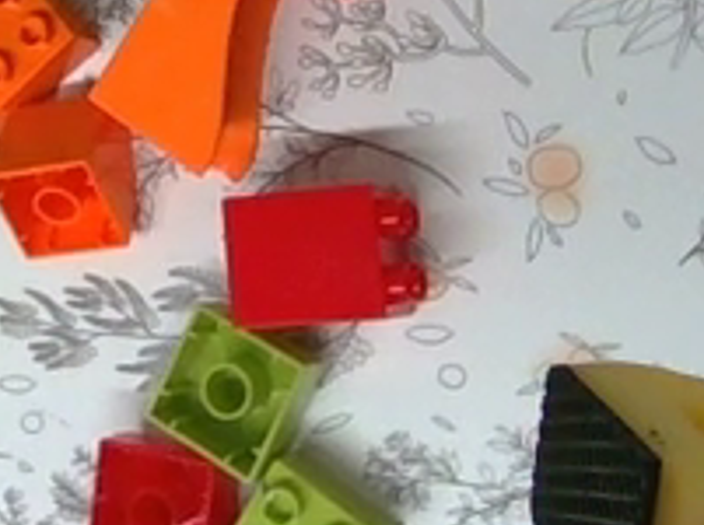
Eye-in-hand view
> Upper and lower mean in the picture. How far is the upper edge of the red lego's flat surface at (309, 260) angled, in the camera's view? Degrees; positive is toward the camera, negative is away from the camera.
-1
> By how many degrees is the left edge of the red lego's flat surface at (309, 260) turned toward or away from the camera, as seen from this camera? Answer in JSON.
{"direction": "away", "degrees": 16}
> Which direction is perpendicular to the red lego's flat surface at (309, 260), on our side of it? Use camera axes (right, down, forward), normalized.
[-0.24, -0.02, -0.97]
